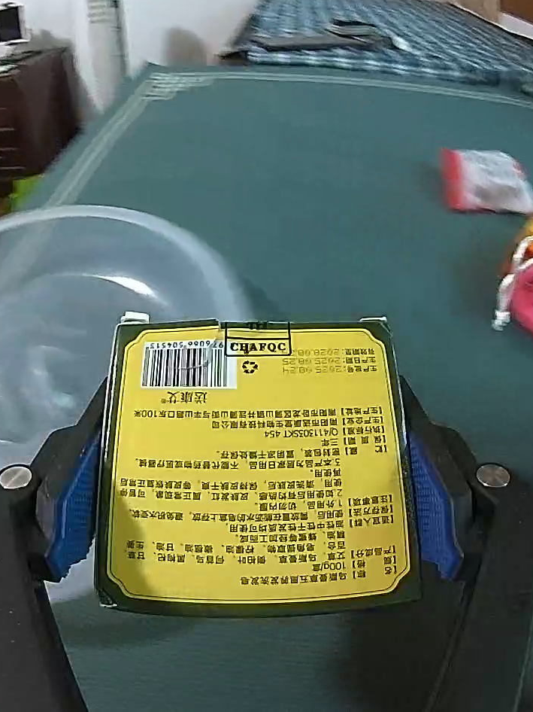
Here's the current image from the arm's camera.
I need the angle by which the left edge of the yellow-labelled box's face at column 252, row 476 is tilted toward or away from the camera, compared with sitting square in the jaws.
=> 0°
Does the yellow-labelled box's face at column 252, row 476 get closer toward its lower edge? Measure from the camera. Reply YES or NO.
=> YES
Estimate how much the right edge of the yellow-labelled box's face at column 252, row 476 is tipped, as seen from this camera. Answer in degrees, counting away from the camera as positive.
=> 1
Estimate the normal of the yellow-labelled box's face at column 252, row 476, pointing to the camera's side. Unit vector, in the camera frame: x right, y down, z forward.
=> [0.04, -0.40, -0.92]
